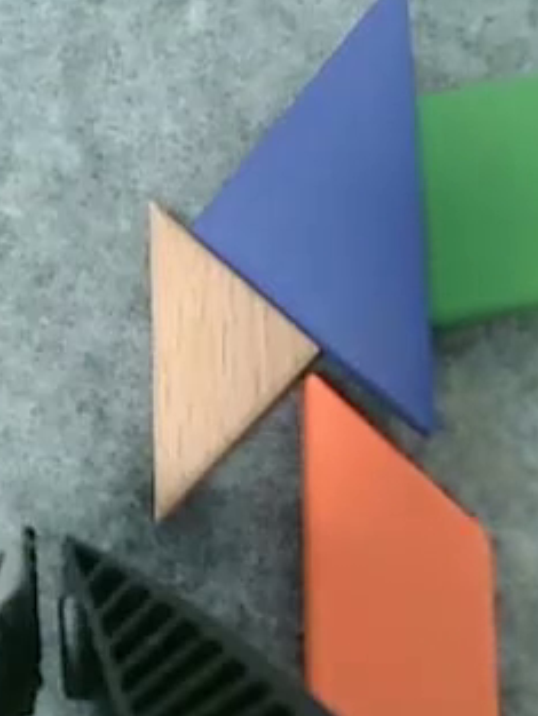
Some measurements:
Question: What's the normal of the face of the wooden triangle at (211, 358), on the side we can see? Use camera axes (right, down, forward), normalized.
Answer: (0.16, -0.20, -0.97)

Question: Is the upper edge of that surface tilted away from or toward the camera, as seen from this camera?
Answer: away

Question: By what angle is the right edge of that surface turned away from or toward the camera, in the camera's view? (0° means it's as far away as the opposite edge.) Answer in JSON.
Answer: {"direction": "away", "degrees": 6}

